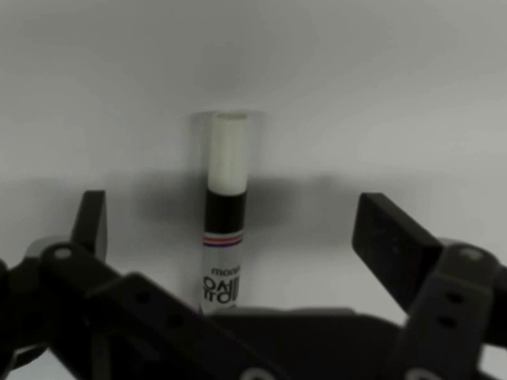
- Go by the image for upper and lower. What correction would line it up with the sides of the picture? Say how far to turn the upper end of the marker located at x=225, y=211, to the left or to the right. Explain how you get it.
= Ends: upper x=232, y=112; lower x=217, y=315
Result: Turn it 4° to the left.
